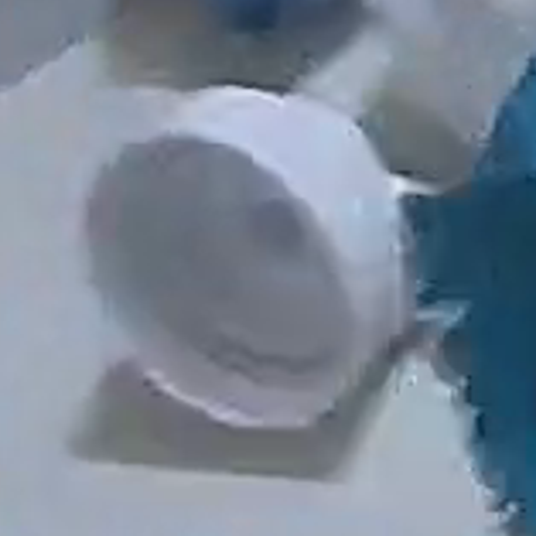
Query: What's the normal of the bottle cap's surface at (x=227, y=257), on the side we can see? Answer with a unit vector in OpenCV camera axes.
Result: (-0.27, 0.61, -0.74)
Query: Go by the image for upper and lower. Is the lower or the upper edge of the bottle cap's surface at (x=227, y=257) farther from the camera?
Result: the lower edge
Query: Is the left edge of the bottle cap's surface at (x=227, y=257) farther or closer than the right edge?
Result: farther
